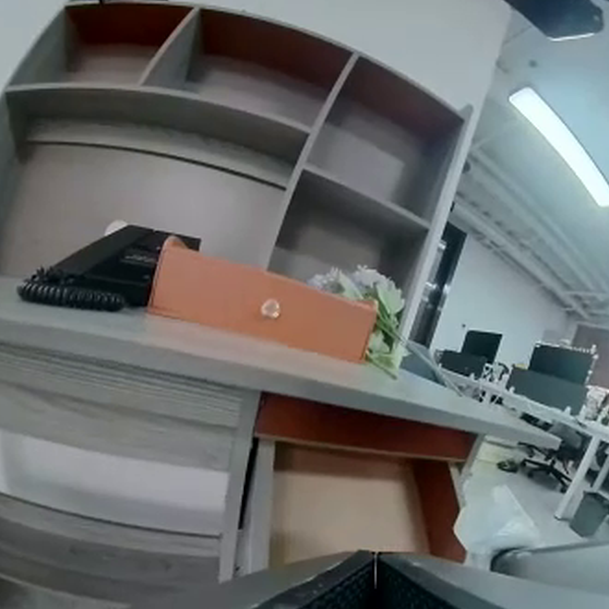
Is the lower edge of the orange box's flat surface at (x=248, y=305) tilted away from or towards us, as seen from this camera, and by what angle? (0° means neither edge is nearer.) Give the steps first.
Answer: Normal (right, down, forward): (0.19, -0.06, -0.98)
Result: Towards by 3 degrees.
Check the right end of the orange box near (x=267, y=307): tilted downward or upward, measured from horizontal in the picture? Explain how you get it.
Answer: Ends: right (x=369, y=339); left (x=154, y=277)
Result: Down.
